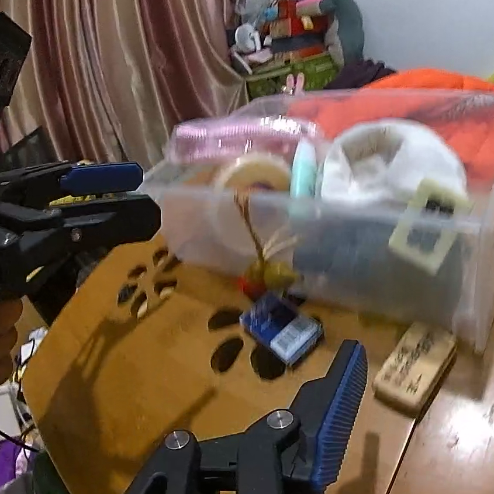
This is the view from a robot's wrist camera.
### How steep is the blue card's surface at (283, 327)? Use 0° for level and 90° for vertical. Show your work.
Normal (right, down, forward): (-0.36, -0.77, -0.52)
Up: (-0.36, -0.76, -0.54)
Result: 1 deg

